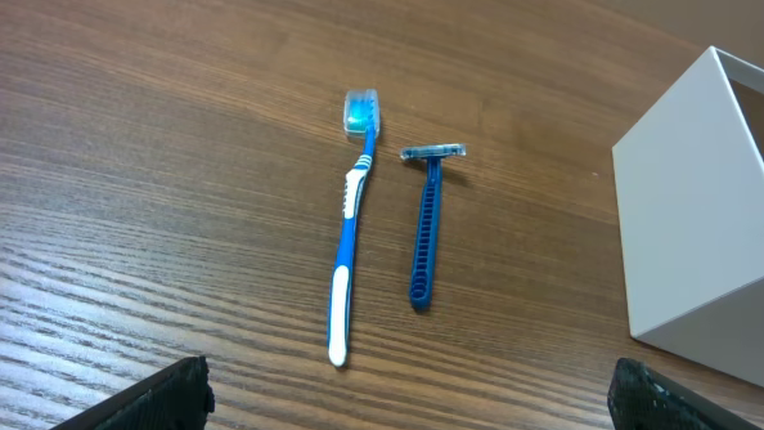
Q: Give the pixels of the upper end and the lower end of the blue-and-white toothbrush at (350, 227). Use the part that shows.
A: (369, 88) and (331, 365)
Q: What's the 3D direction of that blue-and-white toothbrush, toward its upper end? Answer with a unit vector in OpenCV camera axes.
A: (0.07, -0.81, 0.58)
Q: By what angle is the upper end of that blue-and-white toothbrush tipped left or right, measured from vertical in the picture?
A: 8° right
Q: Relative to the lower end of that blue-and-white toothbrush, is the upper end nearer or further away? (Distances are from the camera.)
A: Further away
